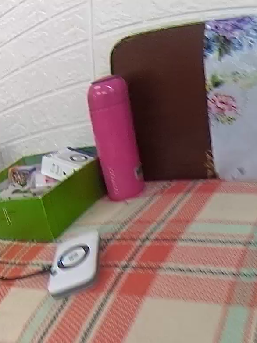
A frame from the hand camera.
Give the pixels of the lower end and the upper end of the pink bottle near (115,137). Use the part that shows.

(129,197) and (104,77)

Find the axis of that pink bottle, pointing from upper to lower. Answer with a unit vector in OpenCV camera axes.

[0.26, 0.91, 0.32]

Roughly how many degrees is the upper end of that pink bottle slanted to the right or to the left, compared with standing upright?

left by 2 degrees

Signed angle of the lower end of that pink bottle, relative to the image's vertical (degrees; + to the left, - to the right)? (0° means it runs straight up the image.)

-12

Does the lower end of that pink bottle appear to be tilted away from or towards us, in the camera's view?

away

